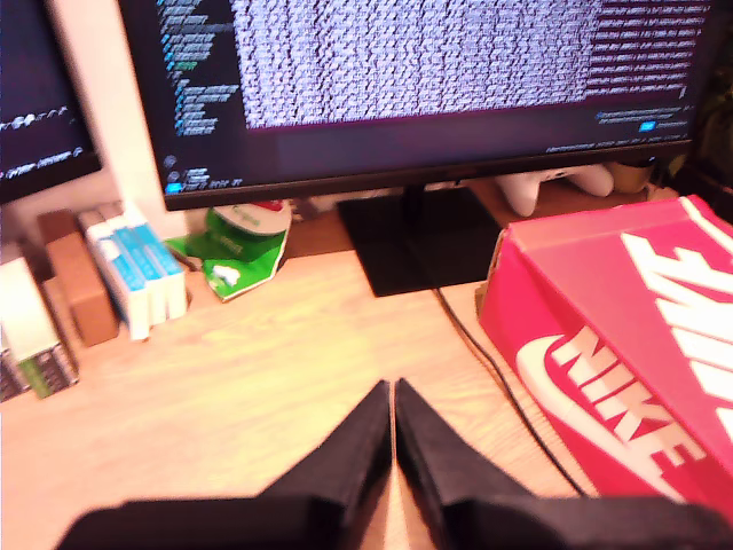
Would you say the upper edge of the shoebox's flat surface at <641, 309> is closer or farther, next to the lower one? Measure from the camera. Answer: Farther
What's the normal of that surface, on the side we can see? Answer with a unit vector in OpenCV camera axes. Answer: (0.03, -0.78, -0.63)
